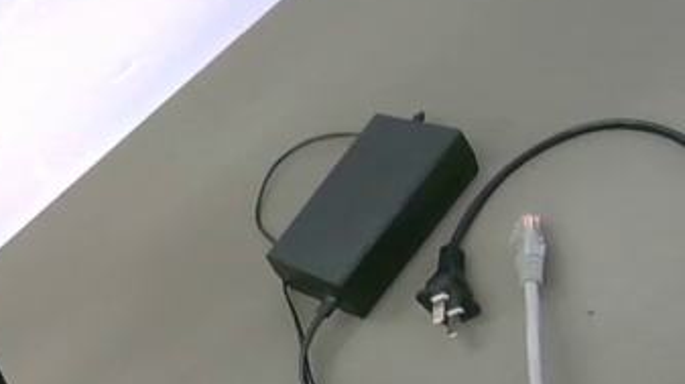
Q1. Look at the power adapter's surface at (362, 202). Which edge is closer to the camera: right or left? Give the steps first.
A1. Normal (right, down, forward): (-0.36, -0.60, -0.72)
Result: Right.

